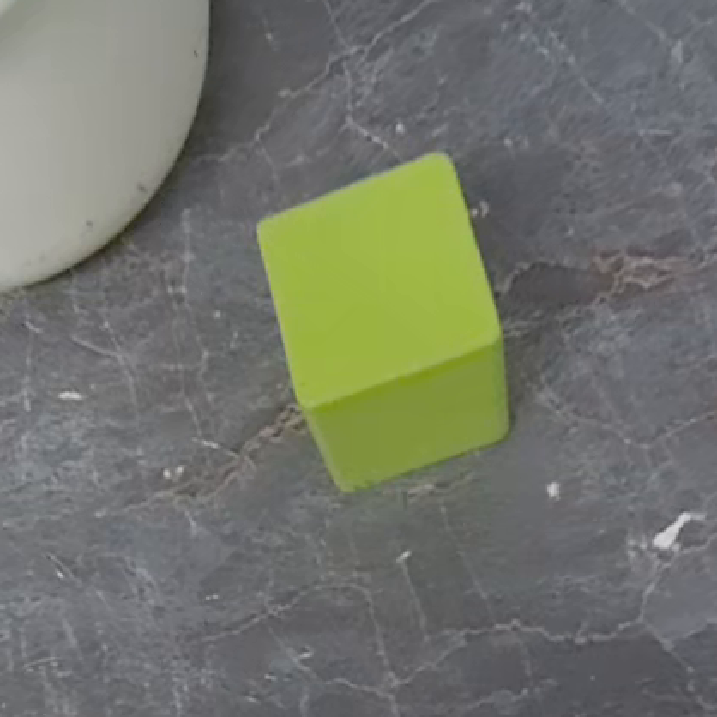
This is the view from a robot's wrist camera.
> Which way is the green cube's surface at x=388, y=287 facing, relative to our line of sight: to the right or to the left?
To the left
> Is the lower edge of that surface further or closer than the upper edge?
Closer
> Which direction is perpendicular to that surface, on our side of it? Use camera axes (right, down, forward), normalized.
x=-0.17, y=-0.46, z=-0.87
